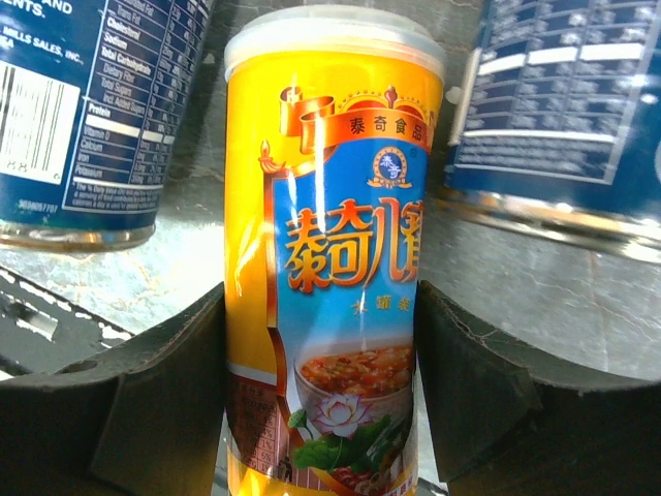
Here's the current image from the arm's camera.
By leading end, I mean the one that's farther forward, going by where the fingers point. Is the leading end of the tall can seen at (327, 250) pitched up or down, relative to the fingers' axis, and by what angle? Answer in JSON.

{"direction": "up", "degrees": 44}

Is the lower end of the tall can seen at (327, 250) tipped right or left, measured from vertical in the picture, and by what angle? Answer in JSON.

{"direction": "none", "degrees": 0}

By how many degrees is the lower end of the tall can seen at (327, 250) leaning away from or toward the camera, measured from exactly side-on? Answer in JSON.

{"direction": "away", "degrees": 6}

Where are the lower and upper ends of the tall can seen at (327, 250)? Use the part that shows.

(326, 495) and (328, 6)

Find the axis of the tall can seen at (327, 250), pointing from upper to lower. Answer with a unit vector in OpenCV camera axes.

x=0.00, y=1.00, z=0.08

